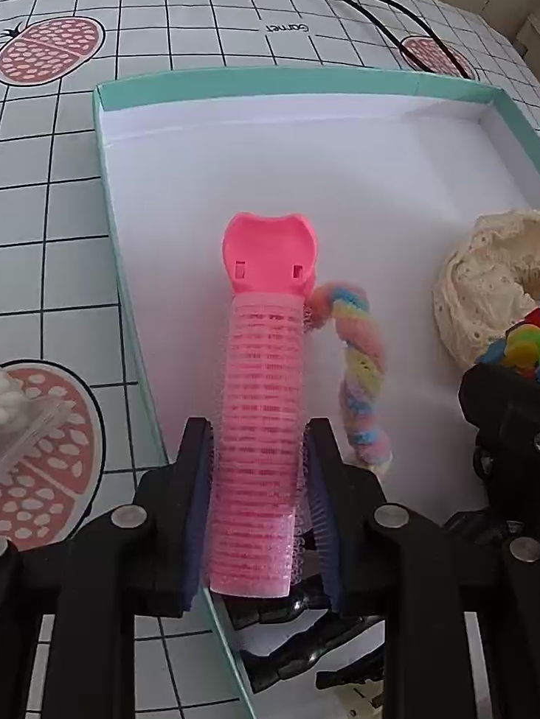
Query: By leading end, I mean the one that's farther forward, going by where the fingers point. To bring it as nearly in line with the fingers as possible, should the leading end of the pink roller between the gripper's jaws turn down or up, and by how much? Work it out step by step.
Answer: Ends: upper <275, 213>; lower <249, 596>
Axis, lower to upper (right, down, forward): [0.06, -0.98, 0.20]
Fingers: [-0.05, -0.36, 0.93]
Result: Turn it 58° down.
